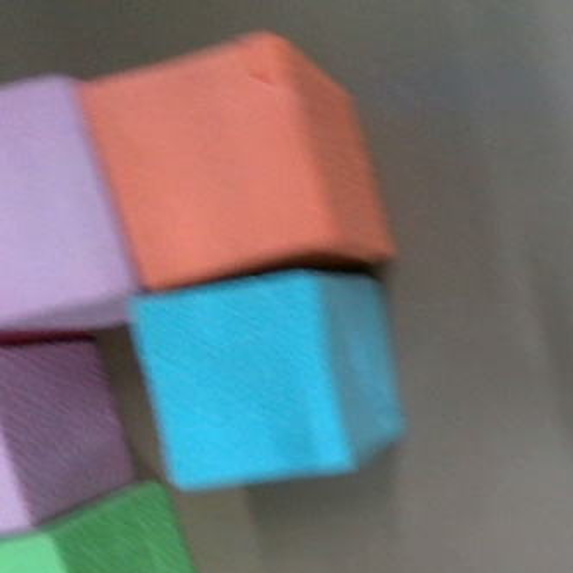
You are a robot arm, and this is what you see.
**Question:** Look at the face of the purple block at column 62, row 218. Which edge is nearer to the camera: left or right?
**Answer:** the right edge

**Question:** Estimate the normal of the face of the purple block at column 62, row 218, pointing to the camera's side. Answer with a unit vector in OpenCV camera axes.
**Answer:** [-0.40, -0.01, -0.92]

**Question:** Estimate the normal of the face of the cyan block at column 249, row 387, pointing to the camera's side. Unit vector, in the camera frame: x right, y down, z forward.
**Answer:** [-0.39, 0.00, -0.92]

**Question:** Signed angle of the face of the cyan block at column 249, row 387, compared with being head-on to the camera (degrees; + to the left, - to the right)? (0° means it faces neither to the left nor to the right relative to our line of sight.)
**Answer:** 26

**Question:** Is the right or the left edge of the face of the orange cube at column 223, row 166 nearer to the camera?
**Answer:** the right edge

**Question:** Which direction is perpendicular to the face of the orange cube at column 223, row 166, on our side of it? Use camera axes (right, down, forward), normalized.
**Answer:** [-0.41, 0.01, -0.91]

